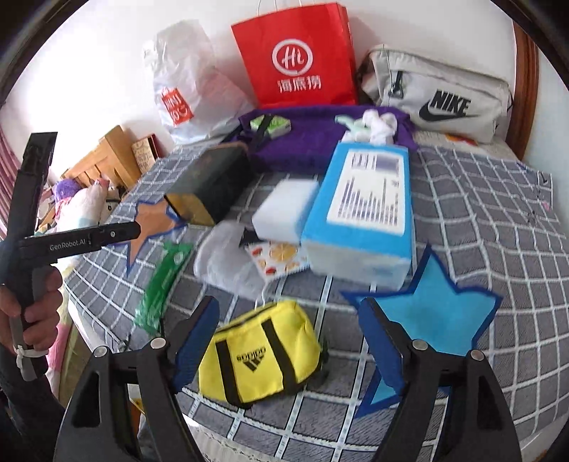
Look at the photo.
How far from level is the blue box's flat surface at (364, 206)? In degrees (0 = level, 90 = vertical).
2°
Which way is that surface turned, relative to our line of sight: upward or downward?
Upward
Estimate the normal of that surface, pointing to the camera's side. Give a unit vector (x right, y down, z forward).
(-0.23, -0.61, -0.76)
